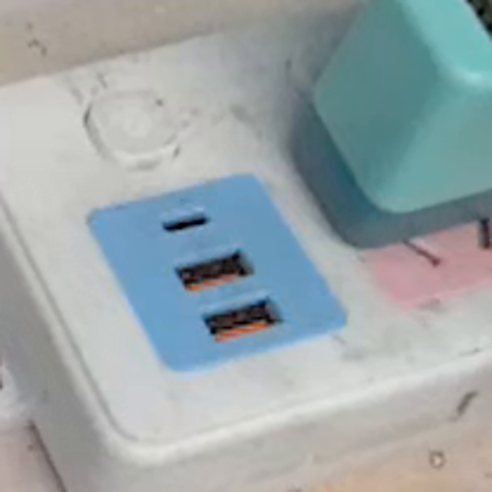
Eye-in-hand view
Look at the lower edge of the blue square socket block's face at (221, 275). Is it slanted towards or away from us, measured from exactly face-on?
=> towards
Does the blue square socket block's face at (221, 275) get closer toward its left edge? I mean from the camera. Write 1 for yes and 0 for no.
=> 1
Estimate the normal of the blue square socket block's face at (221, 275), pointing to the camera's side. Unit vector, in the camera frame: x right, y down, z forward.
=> (0.24, -0.61, -0.76)
